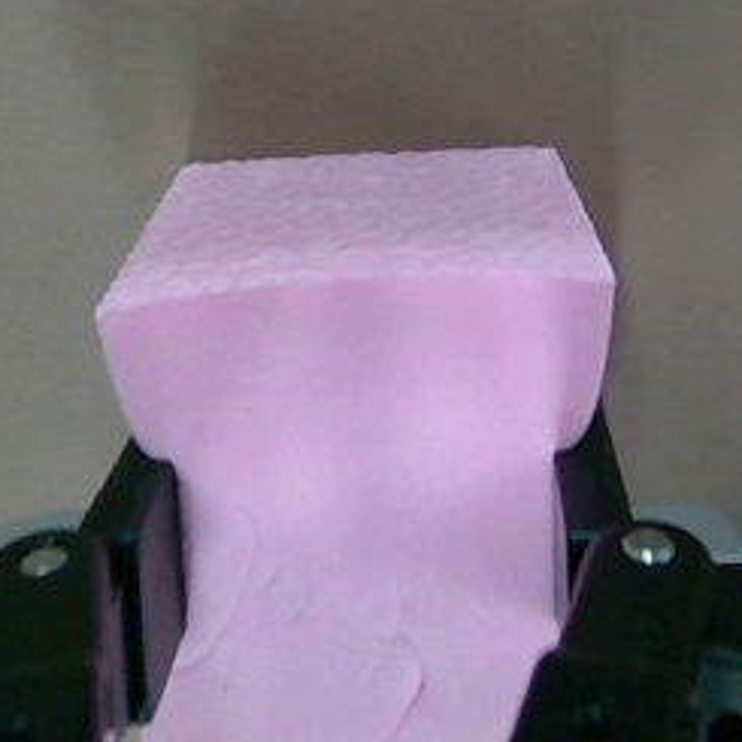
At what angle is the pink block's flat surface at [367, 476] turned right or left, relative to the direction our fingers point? 2 degrees right
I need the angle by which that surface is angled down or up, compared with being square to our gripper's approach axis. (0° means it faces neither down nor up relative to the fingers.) 1 degree up
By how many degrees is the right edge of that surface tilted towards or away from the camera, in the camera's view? 1 degree towards
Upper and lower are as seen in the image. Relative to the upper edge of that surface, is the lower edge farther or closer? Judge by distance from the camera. farther
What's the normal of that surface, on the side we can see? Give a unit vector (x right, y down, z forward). (-0.02, 0.38, -0.92)
